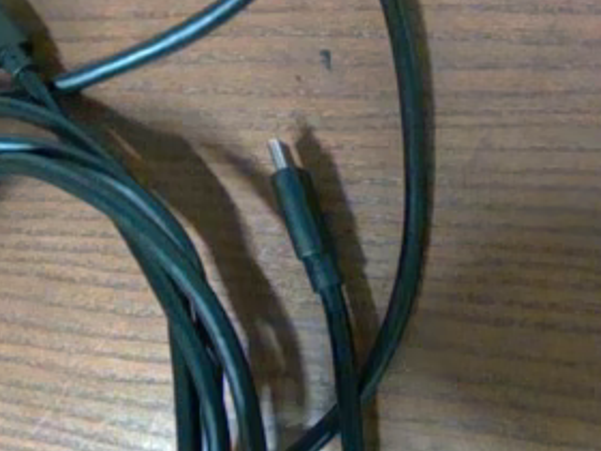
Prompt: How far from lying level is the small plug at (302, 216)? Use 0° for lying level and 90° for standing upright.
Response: 2°

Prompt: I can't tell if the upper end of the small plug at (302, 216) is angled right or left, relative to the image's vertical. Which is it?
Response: left

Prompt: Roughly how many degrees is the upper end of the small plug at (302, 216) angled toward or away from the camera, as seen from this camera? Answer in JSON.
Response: {"direction": "away", "degrees": 18}

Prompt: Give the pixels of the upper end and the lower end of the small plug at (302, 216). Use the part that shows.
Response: (274, 139) and (330, 290)

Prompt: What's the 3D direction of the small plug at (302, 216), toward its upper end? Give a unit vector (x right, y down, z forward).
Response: [-0.33, -0.89, 0.30]

